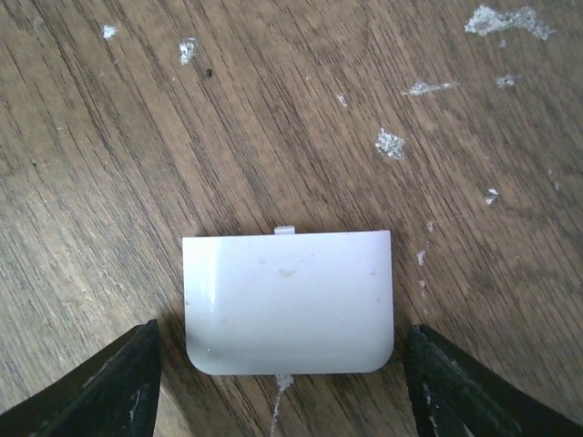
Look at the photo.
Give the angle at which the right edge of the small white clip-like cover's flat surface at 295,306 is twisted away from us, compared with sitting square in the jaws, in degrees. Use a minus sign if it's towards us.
-1
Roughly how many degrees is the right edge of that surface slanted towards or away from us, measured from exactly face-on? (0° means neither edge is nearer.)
1 deg towards us
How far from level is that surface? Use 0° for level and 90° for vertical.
4 deg
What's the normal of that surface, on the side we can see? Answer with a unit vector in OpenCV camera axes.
(-0.02, 0.07, -1.00)
